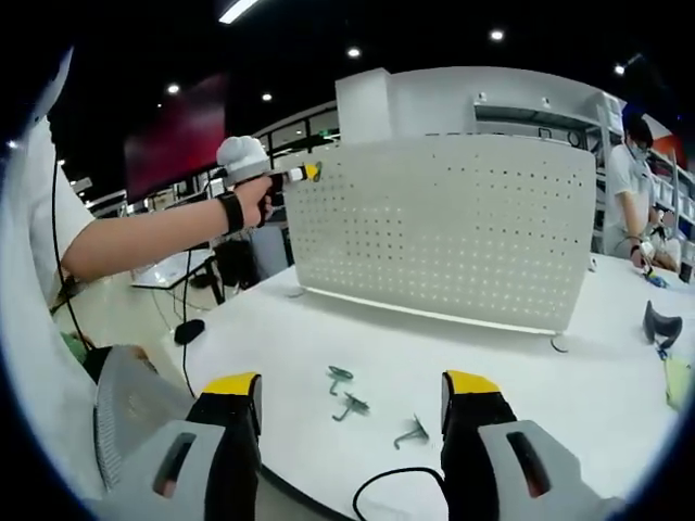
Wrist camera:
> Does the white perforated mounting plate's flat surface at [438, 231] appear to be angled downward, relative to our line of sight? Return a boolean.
True
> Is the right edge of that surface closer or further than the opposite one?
Closer
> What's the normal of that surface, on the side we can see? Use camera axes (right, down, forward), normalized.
[-0.53, 0.34, -0.78]
